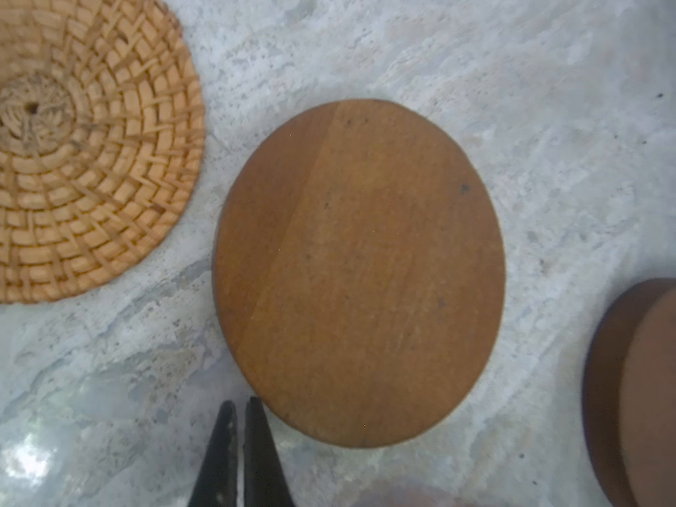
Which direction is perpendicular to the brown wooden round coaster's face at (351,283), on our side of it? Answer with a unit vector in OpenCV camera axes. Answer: x=0.47, y=-0.05, z=-0.88
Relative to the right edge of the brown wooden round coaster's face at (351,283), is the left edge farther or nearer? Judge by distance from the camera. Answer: Nearer.
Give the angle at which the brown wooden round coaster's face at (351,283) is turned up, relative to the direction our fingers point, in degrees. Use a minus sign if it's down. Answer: 31
